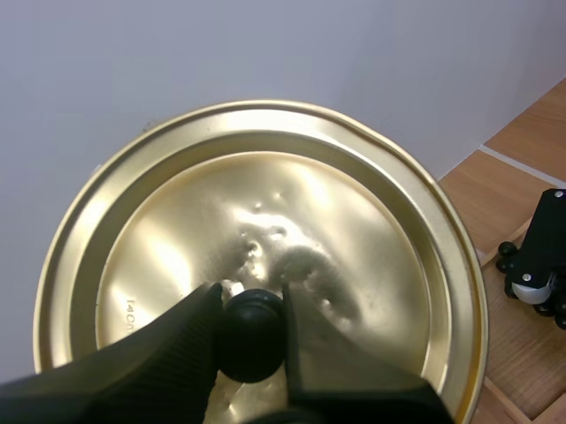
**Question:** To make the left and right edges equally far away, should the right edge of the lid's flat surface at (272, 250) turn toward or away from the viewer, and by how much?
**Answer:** turn it 5° away from the viewer

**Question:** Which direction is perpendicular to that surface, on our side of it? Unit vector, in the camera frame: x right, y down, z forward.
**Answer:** x=-0.06, y=-0.09, z=-0.99

